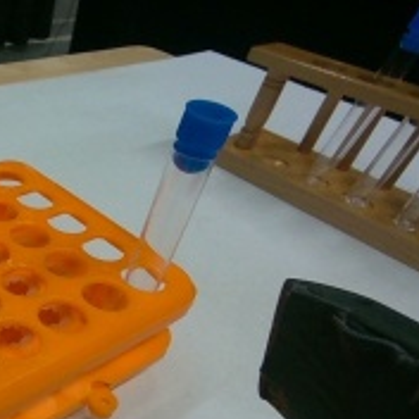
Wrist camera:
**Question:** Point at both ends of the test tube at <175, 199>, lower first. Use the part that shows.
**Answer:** <139, 288> and <215, 102>

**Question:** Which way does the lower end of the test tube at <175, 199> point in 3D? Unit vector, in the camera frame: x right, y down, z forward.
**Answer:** (-0.33, 0.81, 0.49)

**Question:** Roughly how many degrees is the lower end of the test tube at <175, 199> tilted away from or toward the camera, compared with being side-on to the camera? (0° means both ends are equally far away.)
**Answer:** Away by 30°

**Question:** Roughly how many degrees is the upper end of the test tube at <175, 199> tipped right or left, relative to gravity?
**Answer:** 0°

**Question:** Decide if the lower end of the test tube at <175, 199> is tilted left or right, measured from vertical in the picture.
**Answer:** Left

